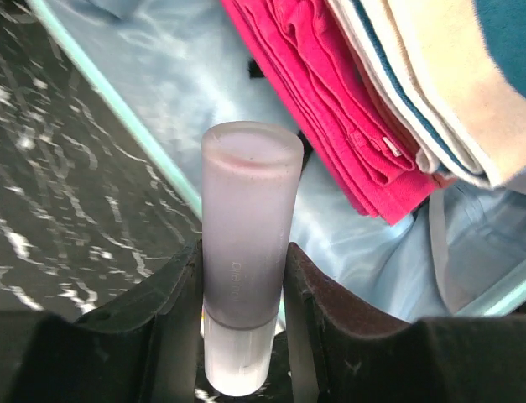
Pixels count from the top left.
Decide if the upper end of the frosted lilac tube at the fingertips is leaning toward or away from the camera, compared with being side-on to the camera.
Toward
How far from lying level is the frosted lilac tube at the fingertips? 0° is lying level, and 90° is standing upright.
17 degrees
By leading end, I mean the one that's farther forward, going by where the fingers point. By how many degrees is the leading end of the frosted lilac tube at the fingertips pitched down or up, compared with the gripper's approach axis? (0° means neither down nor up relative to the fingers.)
Up by 68 degrees
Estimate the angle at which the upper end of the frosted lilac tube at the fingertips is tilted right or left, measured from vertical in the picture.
Right by 2 degrees
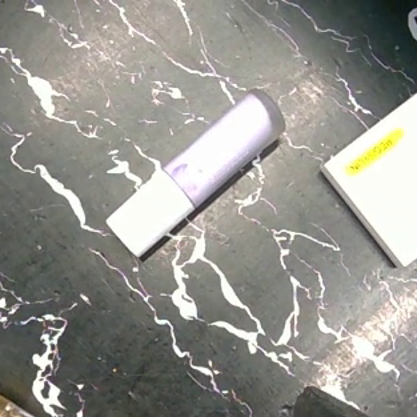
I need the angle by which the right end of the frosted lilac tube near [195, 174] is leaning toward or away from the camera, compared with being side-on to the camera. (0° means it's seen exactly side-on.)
Away by 8 degrees
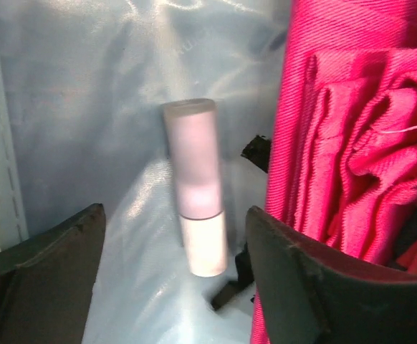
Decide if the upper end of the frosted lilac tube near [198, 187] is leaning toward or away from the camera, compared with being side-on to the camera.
Toward
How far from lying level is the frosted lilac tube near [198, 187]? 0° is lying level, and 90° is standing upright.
0 degrees
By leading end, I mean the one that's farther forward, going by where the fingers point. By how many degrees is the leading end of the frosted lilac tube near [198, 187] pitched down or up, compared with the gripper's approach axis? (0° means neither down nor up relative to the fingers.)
Up by 60 degrees
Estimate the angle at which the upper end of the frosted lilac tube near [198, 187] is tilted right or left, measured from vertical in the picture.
Left by 6 degrees
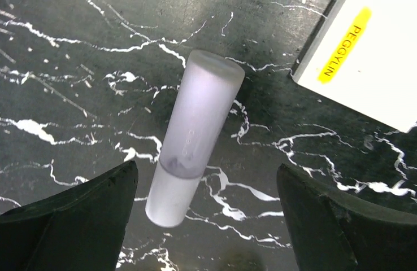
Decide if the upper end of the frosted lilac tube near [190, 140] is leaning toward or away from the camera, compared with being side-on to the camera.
Toward
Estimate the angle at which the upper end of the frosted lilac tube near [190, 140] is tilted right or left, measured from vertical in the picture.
Right by 19 degrees
